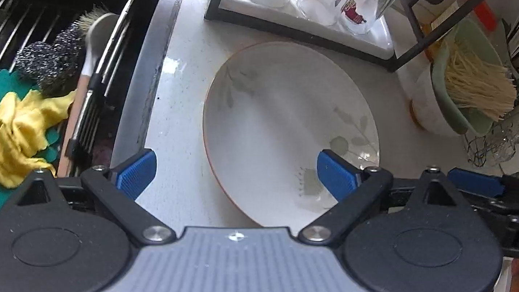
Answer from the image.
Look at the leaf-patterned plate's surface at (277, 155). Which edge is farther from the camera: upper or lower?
the upper edge

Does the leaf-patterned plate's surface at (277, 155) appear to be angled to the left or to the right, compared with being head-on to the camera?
to the right

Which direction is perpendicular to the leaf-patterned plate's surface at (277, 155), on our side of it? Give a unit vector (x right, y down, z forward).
(0.38, -0.25, -0.89)

